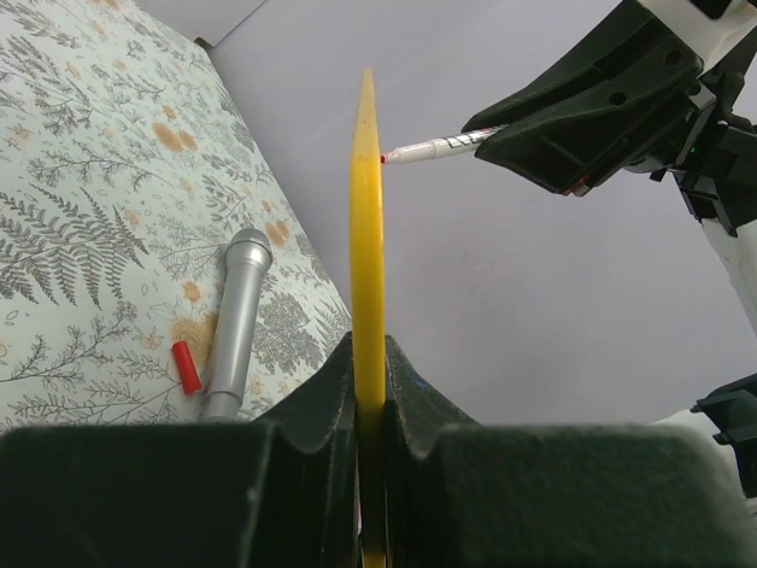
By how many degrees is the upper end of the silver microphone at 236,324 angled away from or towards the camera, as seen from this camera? 46 degrees away
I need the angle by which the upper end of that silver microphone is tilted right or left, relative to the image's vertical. 9 degrees right
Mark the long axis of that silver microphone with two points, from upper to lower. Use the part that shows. 252,228 and 220,423
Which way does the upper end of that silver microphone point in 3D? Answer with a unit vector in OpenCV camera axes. [-0.10, -0.66, 0.75]
